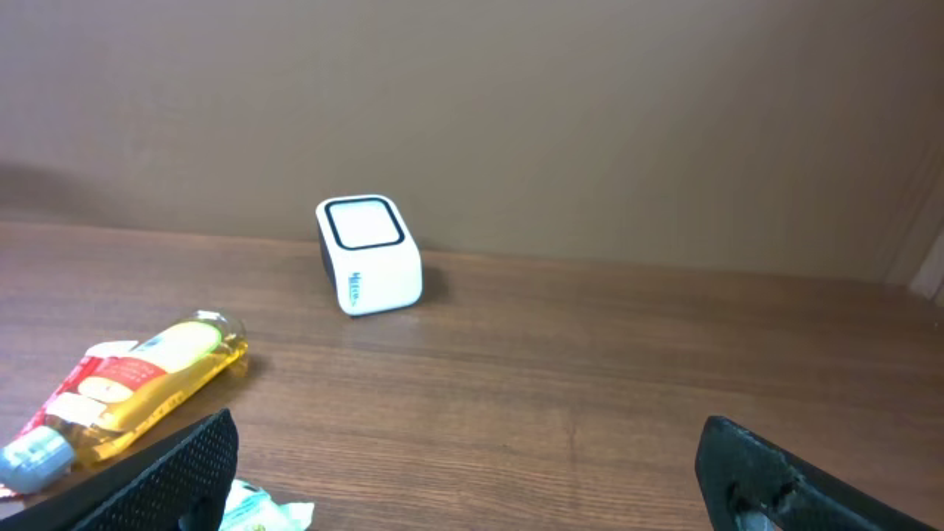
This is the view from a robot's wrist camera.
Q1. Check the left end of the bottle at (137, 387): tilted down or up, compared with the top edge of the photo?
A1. down

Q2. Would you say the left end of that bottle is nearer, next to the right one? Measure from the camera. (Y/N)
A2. Y

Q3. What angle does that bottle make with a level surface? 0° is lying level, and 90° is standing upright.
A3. 4°

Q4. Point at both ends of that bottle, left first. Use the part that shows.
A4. (1, 482) and (236, 316)

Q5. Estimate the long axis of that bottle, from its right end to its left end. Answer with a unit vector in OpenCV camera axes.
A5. x=-0.36, y=0.45, z=-0.82

